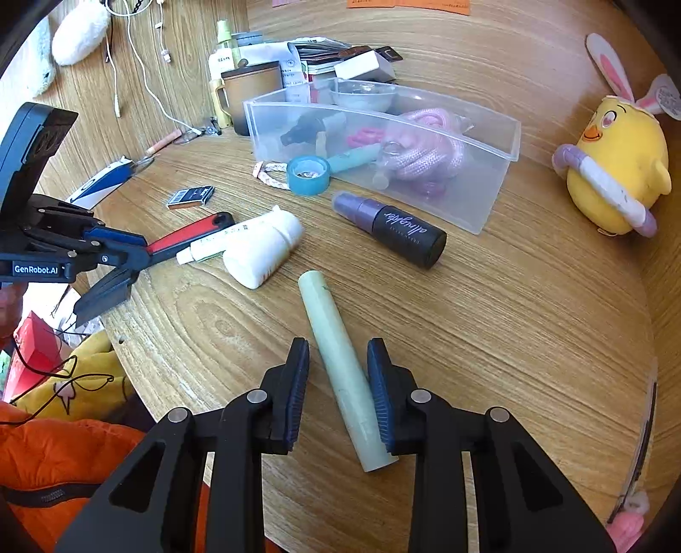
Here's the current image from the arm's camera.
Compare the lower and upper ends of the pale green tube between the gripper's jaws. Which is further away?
The upper end

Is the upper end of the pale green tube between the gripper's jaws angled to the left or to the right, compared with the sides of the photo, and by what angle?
To the left by 19°

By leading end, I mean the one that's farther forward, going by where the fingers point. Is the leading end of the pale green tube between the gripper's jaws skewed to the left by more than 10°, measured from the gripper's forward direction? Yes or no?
Yes

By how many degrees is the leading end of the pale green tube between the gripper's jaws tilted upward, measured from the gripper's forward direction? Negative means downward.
33

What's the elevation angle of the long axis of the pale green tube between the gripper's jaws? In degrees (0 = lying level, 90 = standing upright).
2°

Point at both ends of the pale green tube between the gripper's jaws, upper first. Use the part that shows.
(310, 270) and (378, 468)

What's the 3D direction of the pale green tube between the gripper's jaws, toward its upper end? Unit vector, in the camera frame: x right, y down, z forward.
(-0.30, -0.70, 0.65)

